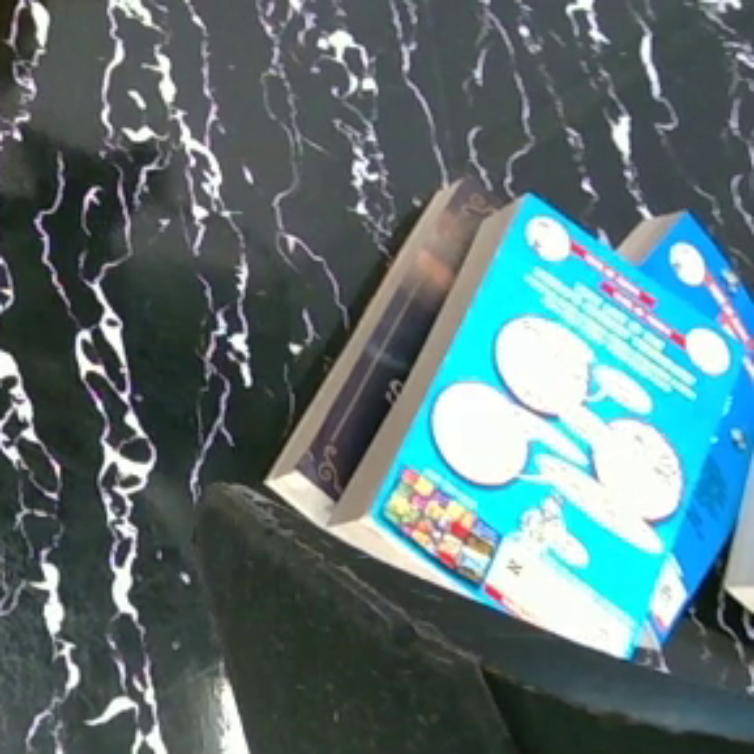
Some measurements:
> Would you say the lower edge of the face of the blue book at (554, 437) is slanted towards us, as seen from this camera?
yes
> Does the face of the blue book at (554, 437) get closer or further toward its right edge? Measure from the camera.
further
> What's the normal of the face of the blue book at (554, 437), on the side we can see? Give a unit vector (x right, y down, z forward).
(0.56, -0.30, -0.77)
